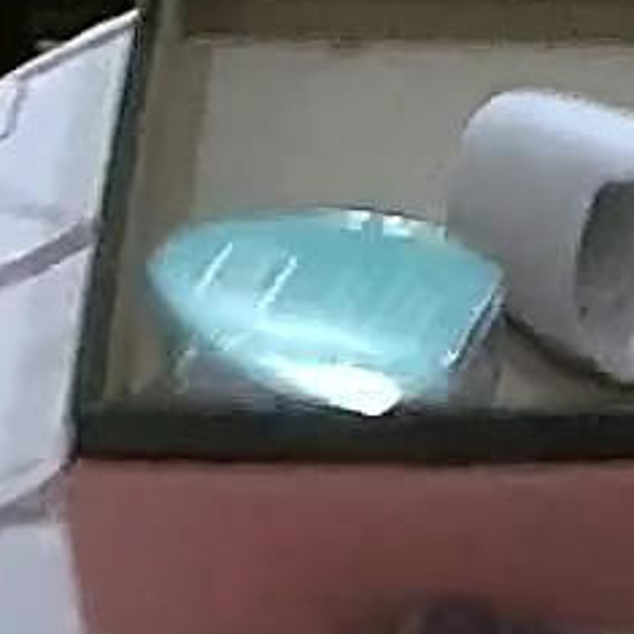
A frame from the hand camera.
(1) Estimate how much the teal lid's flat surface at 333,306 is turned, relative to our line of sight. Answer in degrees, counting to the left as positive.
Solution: 7
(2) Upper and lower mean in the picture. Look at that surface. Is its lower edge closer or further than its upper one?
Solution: Closer.
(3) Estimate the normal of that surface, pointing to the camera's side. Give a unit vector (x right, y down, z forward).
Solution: (-0.09, -0.73, -0.68)
